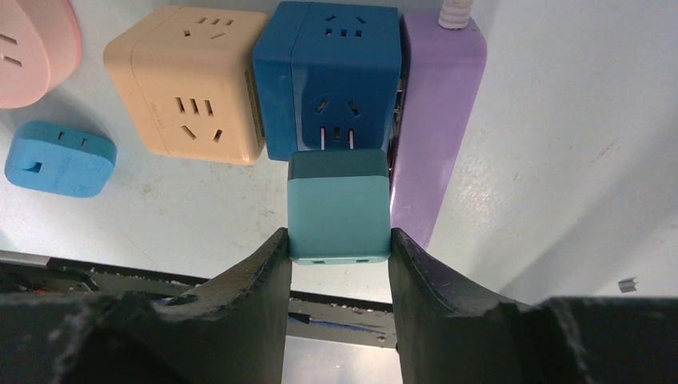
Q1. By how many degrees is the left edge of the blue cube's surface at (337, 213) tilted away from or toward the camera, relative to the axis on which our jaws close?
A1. 0°.

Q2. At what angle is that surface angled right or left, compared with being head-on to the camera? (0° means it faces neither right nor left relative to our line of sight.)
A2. 1° left.

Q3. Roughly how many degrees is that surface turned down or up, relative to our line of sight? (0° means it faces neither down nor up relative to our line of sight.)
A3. 5° up.

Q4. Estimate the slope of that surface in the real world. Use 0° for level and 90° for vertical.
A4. 57°.

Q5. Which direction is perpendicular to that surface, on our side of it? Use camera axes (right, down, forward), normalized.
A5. x=-0.01, y=-0.16, z=-0.99

